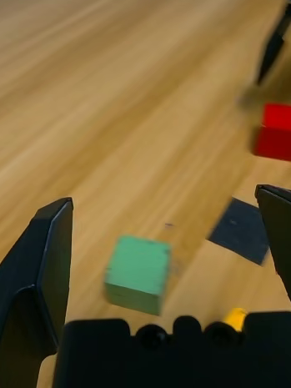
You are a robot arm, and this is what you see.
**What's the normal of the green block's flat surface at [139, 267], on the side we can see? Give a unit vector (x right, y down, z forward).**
x=-0.03, y=-0.63, z=-0.78

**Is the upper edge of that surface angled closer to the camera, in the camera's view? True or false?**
false

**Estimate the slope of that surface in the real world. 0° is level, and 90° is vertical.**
3 deg

